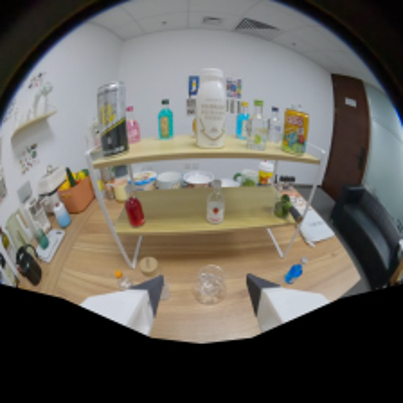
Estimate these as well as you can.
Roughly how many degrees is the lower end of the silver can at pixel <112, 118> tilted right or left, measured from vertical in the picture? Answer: Right by 3°
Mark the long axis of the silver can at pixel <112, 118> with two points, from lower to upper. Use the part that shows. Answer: <116, 153> and <111, 83>
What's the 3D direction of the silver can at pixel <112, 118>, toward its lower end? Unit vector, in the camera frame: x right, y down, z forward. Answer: (-0.01, 0.84, 0.54)
